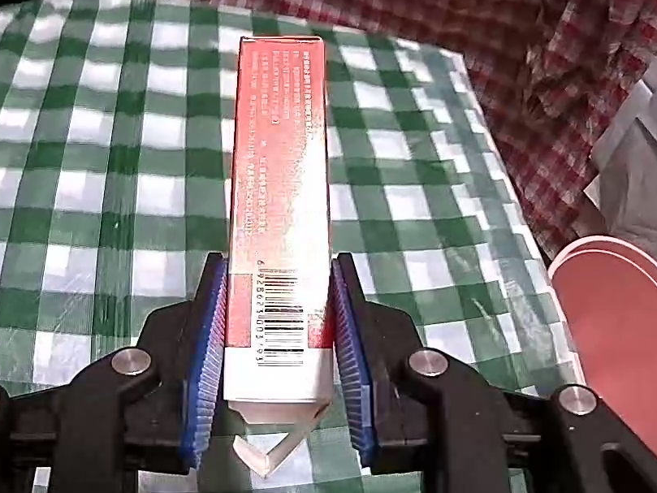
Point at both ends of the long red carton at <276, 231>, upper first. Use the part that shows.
<283, 37> and <269, 423>
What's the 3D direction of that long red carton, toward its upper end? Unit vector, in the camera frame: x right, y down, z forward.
x=0.00, y=-0.97, z=0.26
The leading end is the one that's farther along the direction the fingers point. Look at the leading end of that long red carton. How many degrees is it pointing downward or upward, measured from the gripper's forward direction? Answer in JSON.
{"direction": "up", "degrees": 48}
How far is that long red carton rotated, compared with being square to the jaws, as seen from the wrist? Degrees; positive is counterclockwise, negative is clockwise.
-2
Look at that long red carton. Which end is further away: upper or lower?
Upper
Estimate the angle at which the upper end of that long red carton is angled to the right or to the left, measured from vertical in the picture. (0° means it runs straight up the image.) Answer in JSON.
{"direction": "right", "degrees": 2}
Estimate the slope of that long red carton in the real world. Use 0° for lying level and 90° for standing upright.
16°
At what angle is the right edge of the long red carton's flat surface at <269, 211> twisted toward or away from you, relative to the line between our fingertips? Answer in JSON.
{"direction": "away", "degrees": 2}
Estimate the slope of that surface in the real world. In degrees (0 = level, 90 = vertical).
18°
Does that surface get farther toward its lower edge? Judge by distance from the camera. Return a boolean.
False
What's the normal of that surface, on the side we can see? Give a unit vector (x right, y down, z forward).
x=0.13, y=-0.26, z=-0.96
